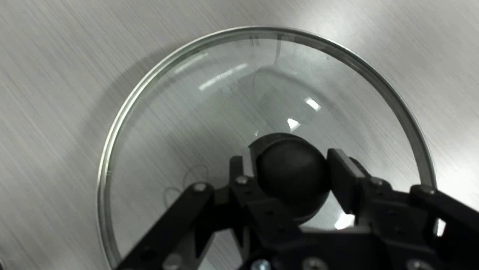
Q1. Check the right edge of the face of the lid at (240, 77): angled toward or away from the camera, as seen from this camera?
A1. Away

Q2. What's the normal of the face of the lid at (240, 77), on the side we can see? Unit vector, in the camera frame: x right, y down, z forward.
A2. [0.14, -0.04, -0.99]

